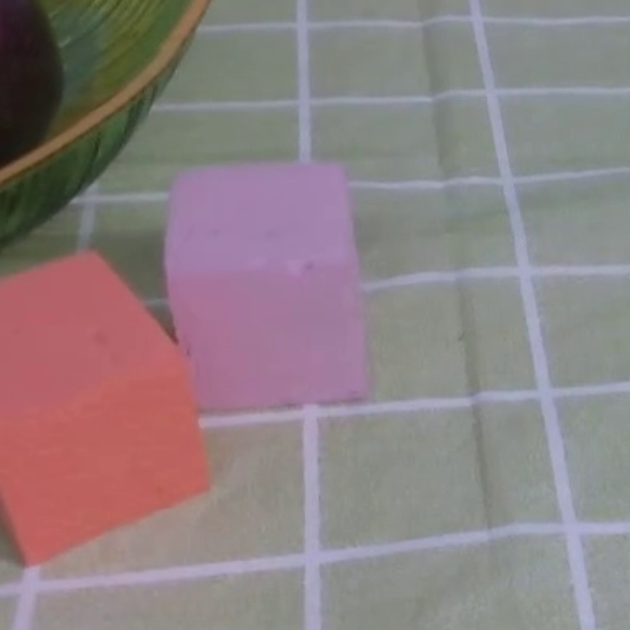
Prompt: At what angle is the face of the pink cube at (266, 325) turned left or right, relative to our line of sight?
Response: right by 1 degree

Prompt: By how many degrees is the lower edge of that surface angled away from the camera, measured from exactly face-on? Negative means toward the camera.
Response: 38

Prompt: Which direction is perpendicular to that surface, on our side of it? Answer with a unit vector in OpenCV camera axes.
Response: x=0.04, y=0.61, z=-0.79

